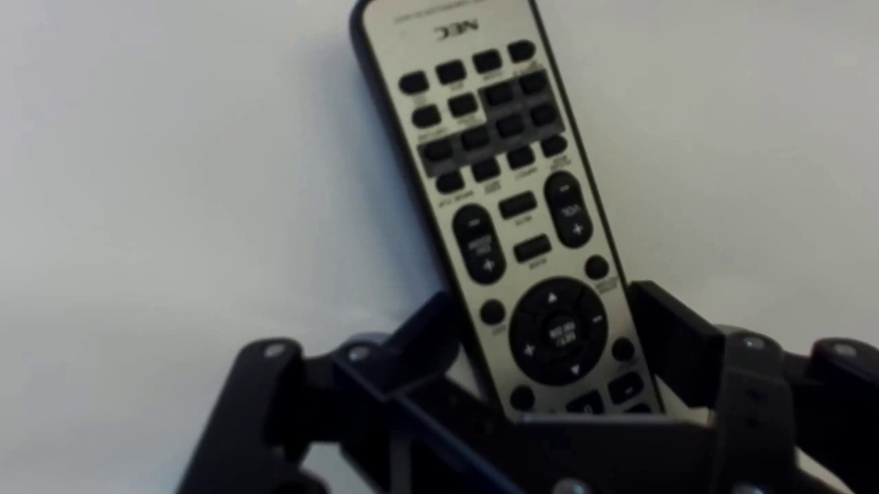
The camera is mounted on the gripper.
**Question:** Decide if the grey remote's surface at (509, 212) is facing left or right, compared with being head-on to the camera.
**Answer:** right

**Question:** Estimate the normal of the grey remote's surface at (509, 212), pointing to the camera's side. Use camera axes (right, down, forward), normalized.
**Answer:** x=0.19, y=0.02, z=-0.98

